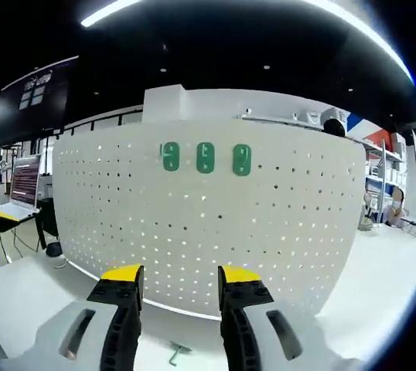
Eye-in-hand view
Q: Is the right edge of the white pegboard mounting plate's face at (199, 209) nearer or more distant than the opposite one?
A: Nearer
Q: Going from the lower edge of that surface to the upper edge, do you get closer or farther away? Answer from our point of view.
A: Closer
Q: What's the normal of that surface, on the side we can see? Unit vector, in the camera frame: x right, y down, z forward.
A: [-0.15, 0.10, -0.98]
